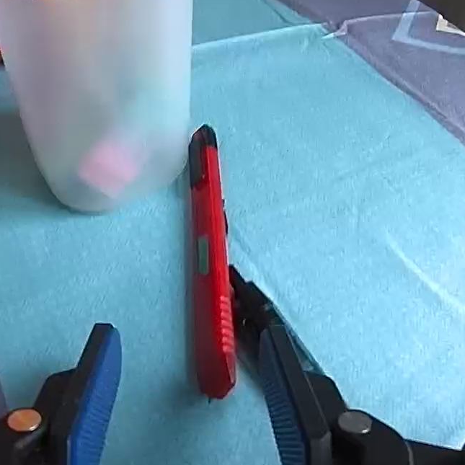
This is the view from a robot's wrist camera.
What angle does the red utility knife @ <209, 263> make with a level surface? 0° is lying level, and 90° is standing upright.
0 degrees.
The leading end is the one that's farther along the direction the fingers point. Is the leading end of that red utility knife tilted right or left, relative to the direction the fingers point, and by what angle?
1 degree left.
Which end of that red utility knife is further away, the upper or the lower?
The upper end.
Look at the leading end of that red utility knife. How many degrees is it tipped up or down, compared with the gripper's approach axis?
36 degrees up.
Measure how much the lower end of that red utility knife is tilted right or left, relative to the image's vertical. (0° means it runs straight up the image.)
3 degrees right.
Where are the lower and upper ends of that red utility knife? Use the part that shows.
<215, 399> and <202, 125>
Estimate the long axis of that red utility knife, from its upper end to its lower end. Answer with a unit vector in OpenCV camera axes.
[0.07, 0.80, -0.60]
